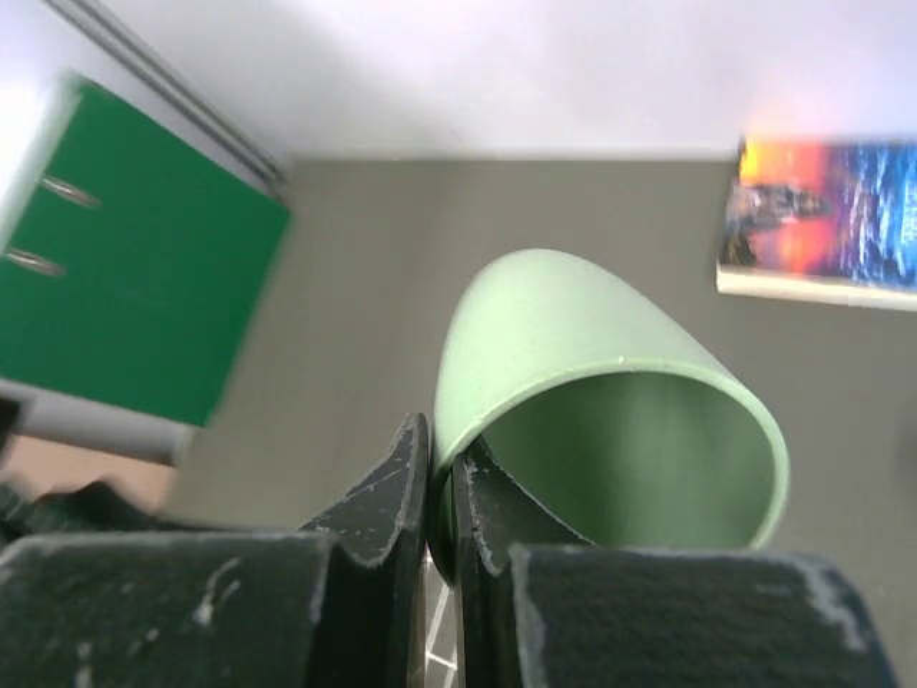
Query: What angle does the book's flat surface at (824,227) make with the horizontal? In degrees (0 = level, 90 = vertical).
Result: 3 degrees
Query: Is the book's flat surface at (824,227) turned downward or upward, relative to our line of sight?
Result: up
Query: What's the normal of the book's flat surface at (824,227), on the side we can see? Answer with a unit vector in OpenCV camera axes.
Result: (-0.37, -0.35, -0.86)
